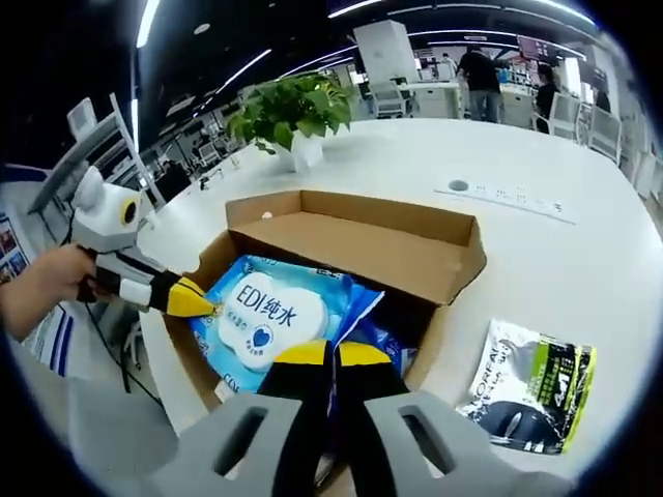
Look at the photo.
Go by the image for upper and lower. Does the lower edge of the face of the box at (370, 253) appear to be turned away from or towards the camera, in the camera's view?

Towards

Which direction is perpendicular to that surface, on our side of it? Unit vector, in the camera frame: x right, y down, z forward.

x=0.02, y=-0.94, z=-0.35

